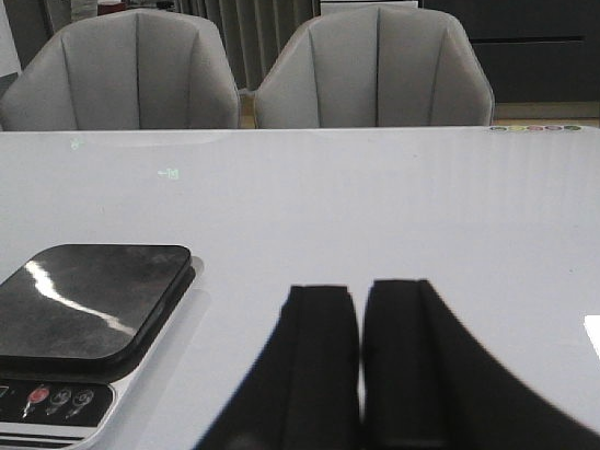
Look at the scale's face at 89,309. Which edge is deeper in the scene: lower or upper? the upper edge
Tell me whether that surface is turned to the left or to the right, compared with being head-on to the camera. to the left
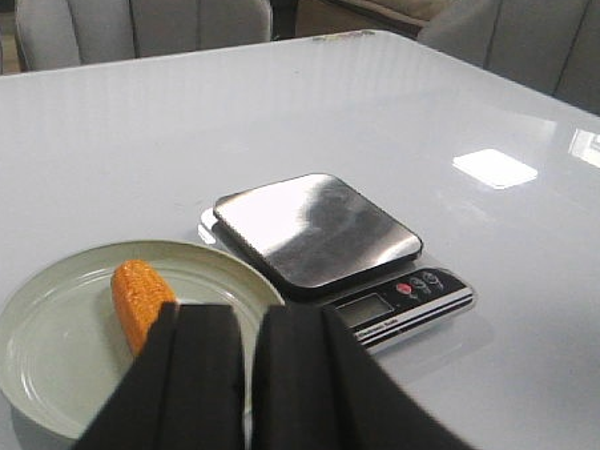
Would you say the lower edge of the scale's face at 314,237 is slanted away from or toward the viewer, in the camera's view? toward the viewer
